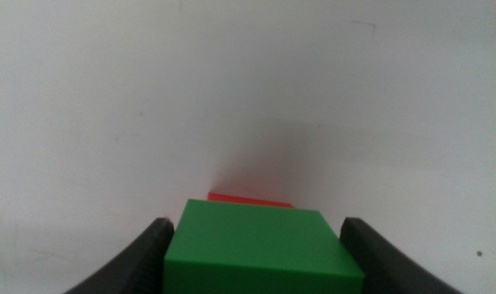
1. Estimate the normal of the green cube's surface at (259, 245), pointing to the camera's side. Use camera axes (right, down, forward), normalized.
(0.13, -0.98, -0.14)
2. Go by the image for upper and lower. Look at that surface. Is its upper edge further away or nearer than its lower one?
Further away
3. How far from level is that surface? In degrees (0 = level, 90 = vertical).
79°
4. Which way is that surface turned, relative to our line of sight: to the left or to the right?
To the right
